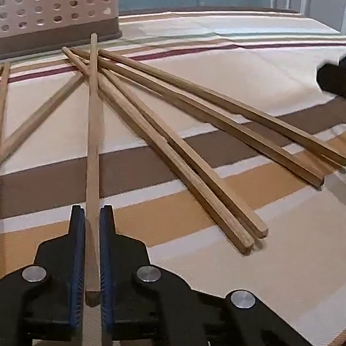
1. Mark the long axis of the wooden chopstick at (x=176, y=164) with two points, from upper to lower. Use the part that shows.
(x=97, y=81) and (x=251, y=250)
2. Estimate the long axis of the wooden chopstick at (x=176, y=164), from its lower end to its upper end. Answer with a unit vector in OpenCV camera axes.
[-0.55, -0.62, 0.56]
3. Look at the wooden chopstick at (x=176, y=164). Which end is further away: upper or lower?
upper
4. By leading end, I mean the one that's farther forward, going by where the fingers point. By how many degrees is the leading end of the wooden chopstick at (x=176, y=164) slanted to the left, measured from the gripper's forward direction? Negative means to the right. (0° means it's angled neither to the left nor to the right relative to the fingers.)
23
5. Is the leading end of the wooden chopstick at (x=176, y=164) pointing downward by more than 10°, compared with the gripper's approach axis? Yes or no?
no
